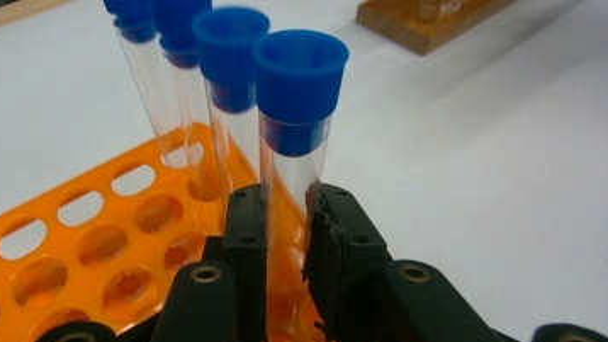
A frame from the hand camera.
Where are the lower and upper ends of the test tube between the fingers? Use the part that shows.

<281, 294> and <303, 32>

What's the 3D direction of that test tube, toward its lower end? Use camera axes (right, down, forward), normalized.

x=-0.08, y=0.71, z=0.70

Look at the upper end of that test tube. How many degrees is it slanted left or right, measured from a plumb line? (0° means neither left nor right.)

2° right.

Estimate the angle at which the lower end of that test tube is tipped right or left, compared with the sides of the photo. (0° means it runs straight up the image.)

5° left.

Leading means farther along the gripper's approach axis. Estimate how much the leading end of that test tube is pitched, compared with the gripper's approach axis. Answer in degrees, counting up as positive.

-58

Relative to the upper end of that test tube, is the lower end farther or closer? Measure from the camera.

Farther.

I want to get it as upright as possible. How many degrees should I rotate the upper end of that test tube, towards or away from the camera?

Turn it 4° towards the camera.

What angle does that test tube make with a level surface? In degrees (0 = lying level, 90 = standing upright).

85°.

